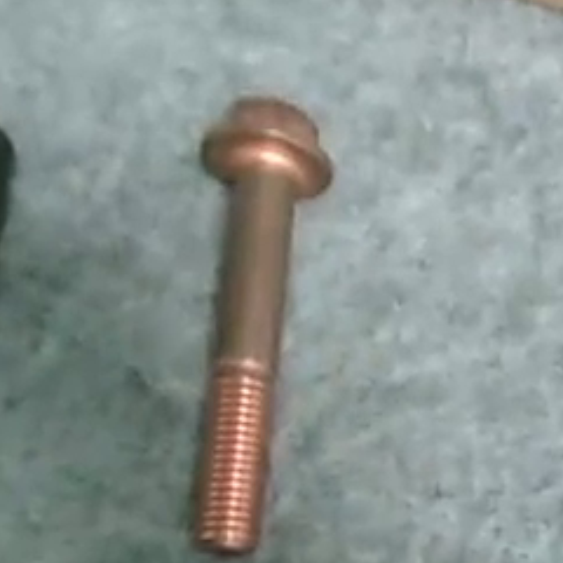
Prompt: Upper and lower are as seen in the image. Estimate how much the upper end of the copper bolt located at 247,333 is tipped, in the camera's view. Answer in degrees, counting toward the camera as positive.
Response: -23

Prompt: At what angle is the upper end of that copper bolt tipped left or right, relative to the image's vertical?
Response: 7 degrees right

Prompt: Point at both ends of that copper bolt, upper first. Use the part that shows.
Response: 274,100 and 221,554

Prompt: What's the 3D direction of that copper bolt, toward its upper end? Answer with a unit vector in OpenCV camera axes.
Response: [0.13, -0.90, 0.42]

